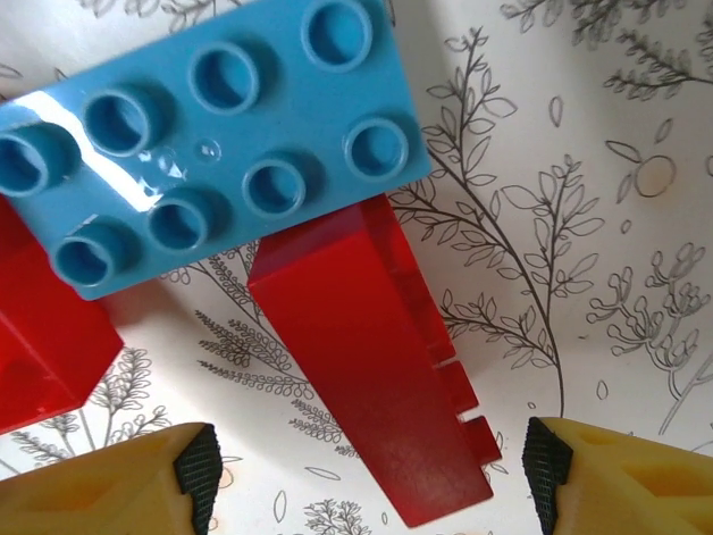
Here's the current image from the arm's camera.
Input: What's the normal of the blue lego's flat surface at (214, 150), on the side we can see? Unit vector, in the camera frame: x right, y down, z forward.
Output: x=0.06, y=0.41, z=-0.91
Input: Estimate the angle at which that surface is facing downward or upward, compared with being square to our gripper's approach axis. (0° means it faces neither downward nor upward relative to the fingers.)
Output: 0°
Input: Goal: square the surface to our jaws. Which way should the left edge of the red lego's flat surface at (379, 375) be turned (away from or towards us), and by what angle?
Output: turn it away from us by 3°
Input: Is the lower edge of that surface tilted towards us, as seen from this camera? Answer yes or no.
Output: no
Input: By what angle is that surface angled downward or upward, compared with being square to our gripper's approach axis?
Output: down by 2°
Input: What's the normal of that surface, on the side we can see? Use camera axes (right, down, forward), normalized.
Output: x=0.04, y=0.44, z=-0.90
